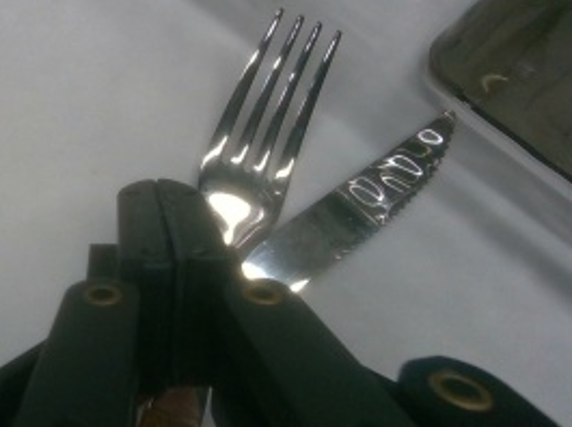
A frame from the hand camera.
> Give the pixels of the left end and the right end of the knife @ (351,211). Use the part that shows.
(254,285) and (465,125)
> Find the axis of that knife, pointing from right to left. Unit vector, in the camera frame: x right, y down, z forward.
x=-0.73, y=0.57, z=-0.37
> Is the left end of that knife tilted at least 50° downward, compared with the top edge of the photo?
no
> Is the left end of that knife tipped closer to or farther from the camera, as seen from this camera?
closer
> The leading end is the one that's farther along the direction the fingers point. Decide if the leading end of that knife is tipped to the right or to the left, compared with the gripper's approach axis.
right
